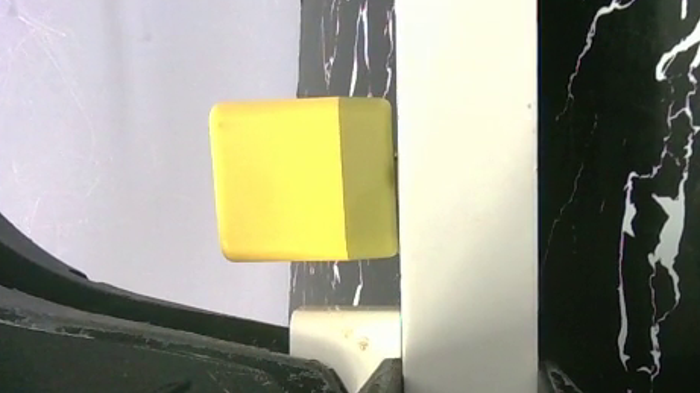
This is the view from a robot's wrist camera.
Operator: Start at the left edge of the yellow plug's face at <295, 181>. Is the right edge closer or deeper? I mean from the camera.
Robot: closer
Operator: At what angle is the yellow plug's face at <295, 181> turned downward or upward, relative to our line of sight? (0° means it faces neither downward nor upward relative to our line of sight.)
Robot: up by 4 deg
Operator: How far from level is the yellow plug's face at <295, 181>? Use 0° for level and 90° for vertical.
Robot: 62 deg
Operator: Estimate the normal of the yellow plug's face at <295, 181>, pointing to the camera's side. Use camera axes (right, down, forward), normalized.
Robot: (-0.18, -0.05, -0.98)
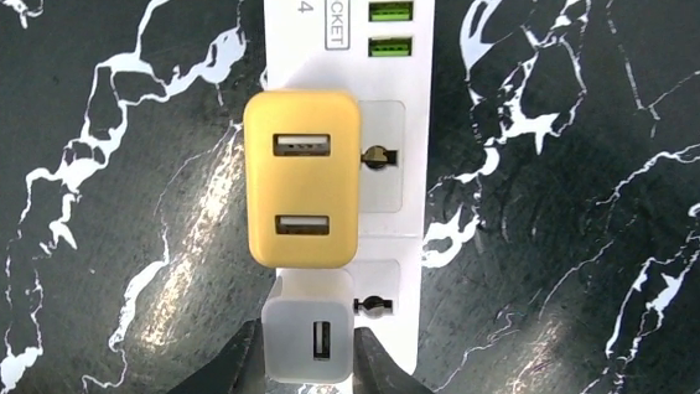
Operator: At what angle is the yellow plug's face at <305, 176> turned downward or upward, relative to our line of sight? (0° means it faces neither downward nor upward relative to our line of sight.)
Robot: down by 8 deg
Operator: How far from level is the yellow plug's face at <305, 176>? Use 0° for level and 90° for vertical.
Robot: 2 deg
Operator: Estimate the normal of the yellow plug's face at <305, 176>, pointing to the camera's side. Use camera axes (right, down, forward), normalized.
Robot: (0.06, 0.18, -0.98)
